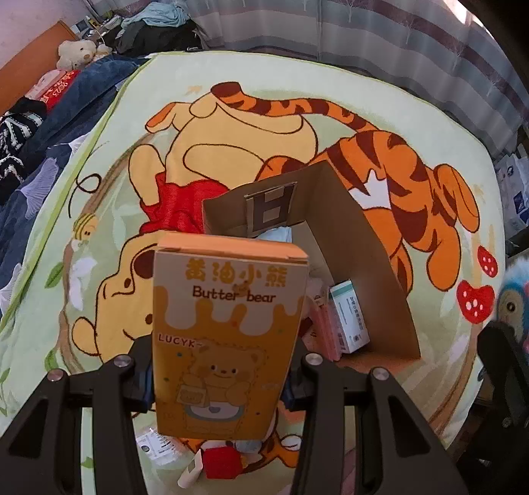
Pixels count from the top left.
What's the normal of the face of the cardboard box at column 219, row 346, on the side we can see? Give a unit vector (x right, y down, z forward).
[0.16, 0.10, -0.98]
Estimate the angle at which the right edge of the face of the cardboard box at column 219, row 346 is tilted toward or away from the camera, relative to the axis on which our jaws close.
toward the camera by 2 deg
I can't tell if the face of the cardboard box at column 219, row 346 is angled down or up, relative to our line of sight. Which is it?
down
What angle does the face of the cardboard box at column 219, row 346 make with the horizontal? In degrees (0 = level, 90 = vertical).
26 deg
